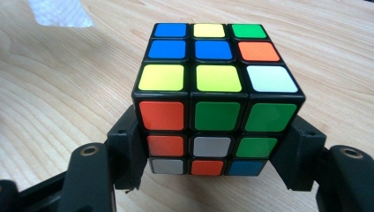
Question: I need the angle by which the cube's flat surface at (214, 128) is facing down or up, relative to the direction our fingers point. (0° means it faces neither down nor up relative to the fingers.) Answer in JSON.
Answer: {"direction": "down", "degrees": 26}

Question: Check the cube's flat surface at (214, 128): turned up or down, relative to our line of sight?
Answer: Down

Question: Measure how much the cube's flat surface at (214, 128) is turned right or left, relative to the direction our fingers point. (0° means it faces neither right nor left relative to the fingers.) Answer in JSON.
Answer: {"direction": "left", "degrees": 1}

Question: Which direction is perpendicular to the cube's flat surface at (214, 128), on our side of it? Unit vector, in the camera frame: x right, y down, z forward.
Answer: x=-0.01, y=0.69, z=-0.72

